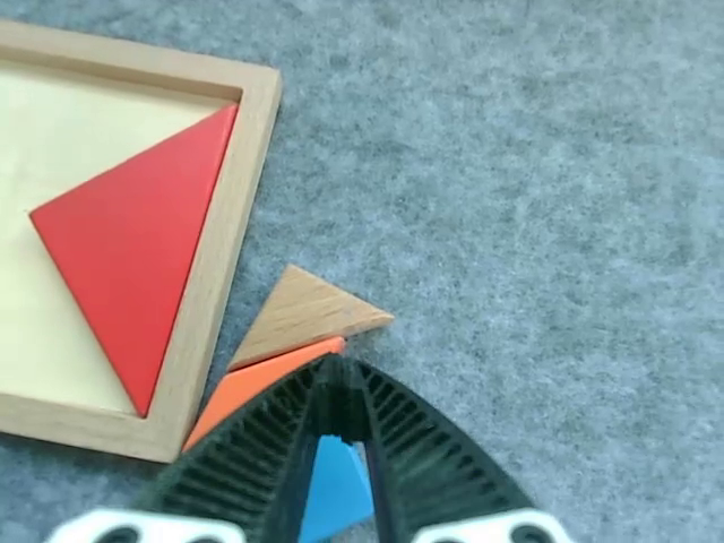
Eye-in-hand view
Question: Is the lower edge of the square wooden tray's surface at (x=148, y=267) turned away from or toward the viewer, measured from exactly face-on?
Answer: Toward.

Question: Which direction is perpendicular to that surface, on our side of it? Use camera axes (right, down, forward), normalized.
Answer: (0.02, -0.26, -0.96)

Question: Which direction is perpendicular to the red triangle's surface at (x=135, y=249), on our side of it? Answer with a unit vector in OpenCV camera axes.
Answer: (0.03, -0.26, -0.96)

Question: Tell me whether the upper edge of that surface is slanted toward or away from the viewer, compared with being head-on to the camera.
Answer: Away.

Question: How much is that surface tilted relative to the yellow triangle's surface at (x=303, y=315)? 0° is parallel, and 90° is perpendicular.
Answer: 2°.

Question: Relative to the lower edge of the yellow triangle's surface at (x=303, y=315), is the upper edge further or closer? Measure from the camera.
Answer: Further.

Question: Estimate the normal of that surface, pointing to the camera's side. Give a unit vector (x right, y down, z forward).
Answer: (-0.01, -0.28, -0.96)

